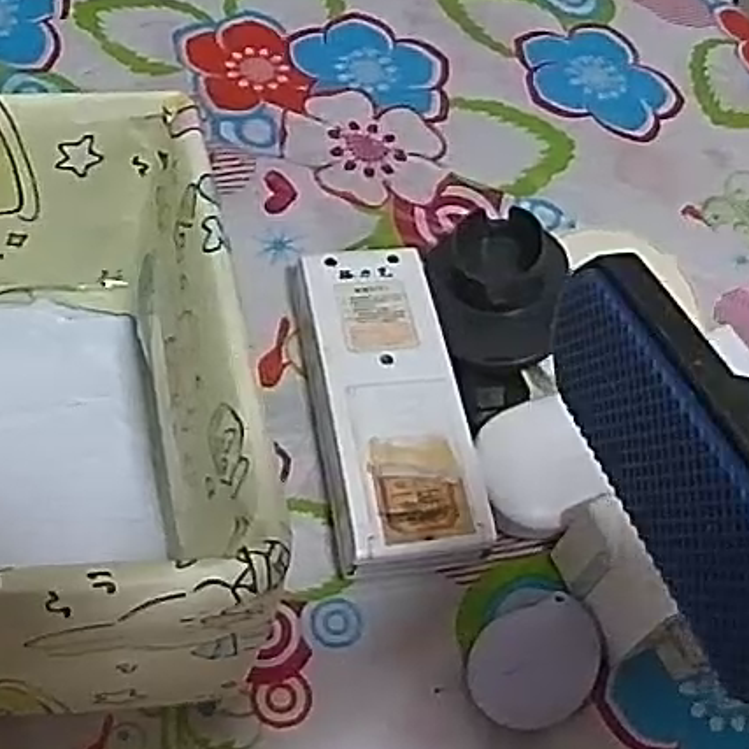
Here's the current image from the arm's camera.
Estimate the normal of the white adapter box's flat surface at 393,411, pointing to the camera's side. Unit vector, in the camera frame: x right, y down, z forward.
(0.19, -0.58, -0.80)

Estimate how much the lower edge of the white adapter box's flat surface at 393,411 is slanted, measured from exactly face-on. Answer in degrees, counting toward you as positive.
34

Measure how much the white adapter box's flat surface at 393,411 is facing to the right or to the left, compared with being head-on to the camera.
14° to the right

